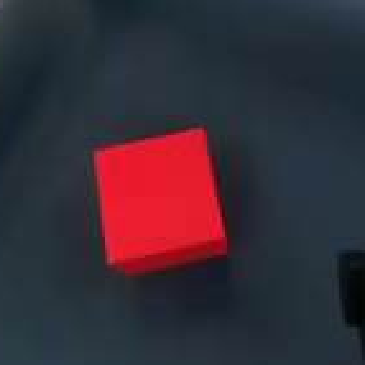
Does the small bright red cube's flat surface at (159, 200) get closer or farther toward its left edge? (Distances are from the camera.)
farther
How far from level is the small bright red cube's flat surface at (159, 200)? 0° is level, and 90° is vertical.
1 deg
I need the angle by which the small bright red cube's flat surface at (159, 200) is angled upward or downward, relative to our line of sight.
12 deg up
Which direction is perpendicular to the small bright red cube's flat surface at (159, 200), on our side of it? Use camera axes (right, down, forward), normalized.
[-0.15, -0.22, -0.96]
